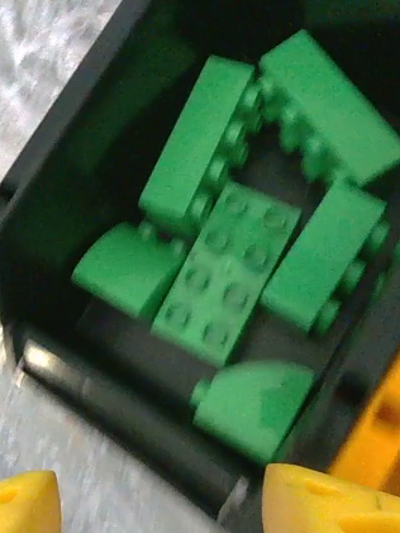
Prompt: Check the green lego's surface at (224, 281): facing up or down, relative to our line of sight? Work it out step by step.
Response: Normal (right, down, forward): x=-0.16, y=-0.26, z=-0.95
Result: up

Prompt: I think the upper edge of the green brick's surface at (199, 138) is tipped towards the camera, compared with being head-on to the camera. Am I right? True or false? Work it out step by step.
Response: Normal (right, down, forward): x=-0.15, y=-0.26, z=-0.95
Result: false

